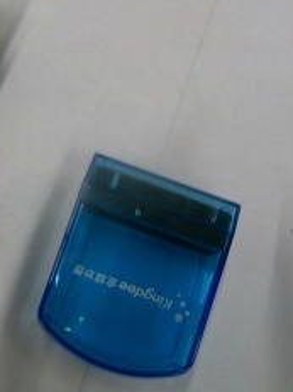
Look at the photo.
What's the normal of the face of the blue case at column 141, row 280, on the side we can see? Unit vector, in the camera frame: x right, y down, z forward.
[0.13, -0.22, -0.97]

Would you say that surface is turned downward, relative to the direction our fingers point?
No

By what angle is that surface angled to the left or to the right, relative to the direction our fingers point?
To the right by 6°

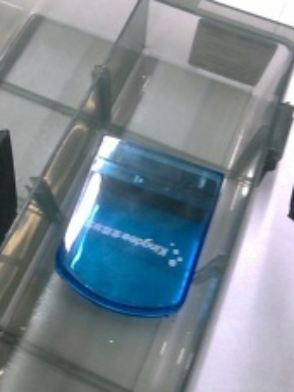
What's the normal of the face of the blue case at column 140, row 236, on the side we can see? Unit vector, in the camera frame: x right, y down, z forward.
[0.06, -0.40, -0.91]

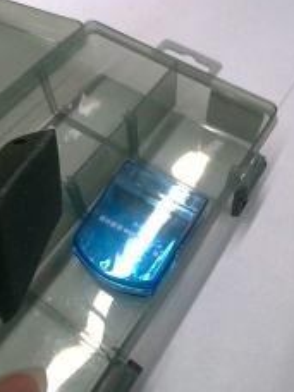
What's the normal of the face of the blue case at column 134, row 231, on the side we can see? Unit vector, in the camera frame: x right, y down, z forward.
[-0.04, -0.56, -0.83]

